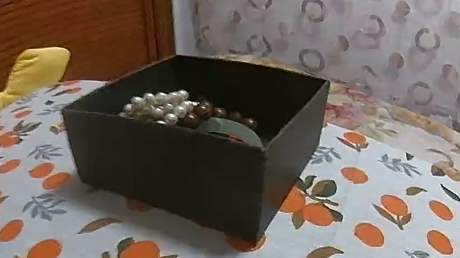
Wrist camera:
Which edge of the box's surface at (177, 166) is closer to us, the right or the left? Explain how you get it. Normal (right, down, forward): x=-0.45, y=0.39, z=-0.80
Result: the right edge
